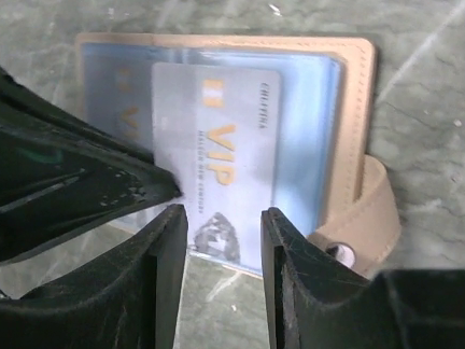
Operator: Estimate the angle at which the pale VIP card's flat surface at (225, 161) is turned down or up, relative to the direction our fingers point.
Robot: up by 32°
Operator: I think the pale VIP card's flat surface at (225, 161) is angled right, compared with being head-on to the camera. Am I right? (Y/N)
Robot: N
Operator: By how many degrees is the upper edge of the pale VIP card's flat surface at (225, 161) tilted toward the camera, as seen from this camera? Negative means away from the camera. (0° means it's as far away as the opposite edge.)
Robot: 18
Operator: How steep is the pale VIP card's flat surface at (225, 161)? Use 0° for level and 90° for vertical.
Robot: 12°
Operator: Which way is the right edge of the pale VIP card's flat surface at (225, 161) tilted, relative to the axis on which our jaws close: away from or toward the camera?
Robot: toward
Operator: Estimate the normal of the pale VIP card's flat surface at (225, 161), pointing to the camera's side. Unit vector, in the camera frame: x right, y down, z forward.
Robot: (-0.41, 0.31, -0.86)
